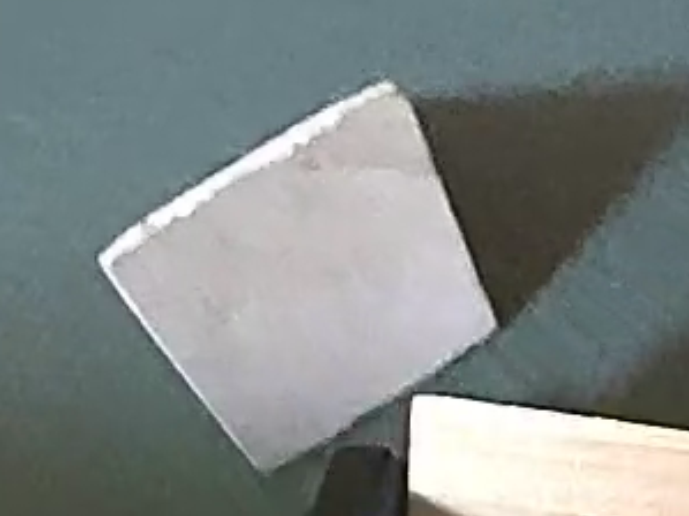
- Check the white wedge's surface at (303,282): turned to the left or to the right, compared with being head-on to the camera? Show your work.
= Normal (right, down, forward): x=0.40, y=0.65, z=-0.65
Result: Right.
